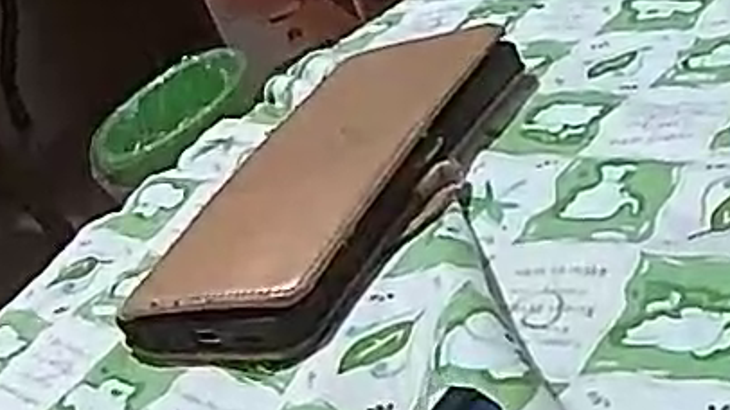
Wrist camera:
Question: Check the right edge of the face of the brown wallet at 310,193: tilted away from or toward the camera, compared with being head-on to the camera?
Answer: toward the camera

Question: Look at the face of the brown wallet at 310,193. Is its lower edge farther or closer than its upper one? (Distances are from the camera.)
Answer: closer

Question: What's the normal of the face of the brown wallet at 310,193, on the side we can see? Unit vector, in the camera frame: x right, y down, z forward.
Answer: x=-0.41, y=-0.82, z=-0.40

